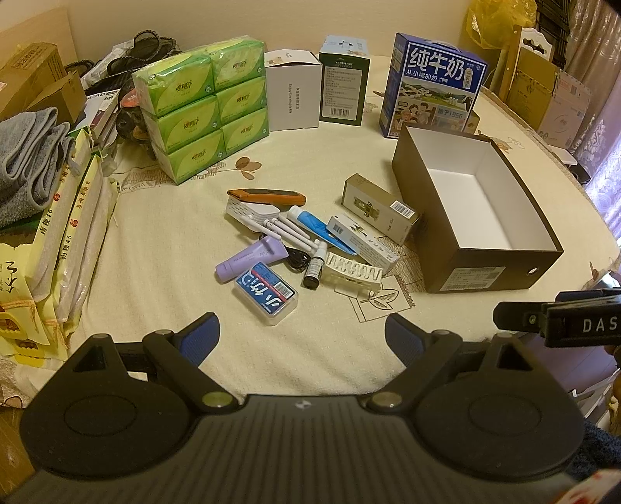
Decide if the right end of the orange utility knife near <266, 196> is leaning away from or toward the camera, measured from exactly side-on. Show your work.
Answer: Ends: right <306, 200>; left <227, 193>
Axis, left to right (right, down, forward): x=0.83, y=-0.01, z=0.56
Result: Away from the camera.
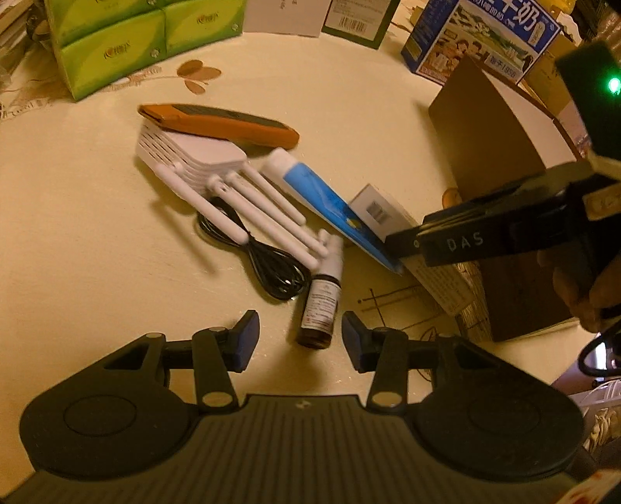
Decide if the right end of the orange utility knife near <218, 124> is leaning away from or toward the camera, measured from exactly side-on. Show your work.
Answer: Ends: right <299, 140>; left <137, 113>
Axis, left to right (right, down, forward): x=0.72, y=-0.07, z=0.69
Result: Away from the camera.
